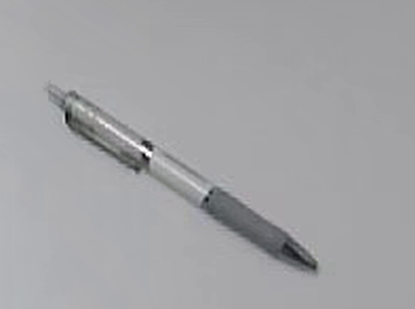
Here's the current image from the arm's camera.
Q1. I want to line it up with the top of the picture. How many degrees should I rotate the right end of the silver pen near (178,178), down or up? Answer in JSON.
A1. {"turn": "up", "degrees": 33}

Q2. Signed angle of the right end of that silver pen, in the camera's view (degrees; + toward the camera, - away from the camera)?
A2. 13

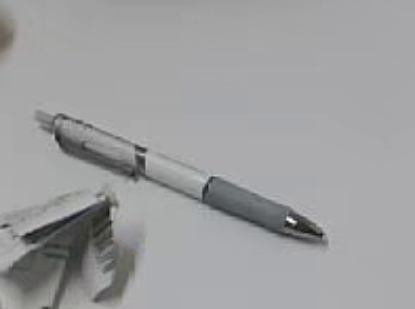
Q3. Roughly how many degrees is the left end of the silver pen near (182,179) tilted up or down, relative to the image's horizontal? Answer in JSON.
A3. {"direction": "up", "degrees": 22}

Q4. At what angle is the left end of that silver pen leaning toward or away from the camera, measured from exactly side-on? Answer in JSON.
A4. {"direction": "away", "degrees": 24}

